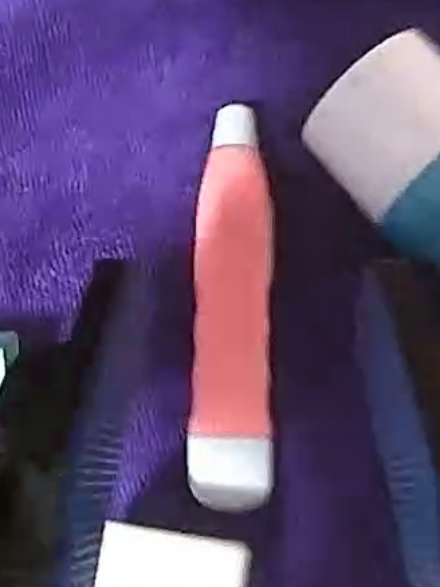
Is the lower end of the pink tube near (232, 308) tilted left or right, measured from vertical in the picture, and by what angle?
Left by 1 degree.
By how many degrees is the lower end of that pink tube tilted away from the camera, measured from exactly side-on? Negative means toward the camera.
-17
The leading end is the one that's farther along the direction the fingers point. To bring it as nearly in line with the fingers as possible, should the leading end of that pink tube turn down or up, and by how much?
Turn it down by 42 degrees.
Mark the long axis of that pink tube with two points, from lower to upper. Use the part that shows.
(229, 511) and (236, 105)
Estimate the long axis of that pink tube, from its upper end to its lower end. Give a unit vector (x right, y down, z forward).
[-0.02, 0.96, -0.29]
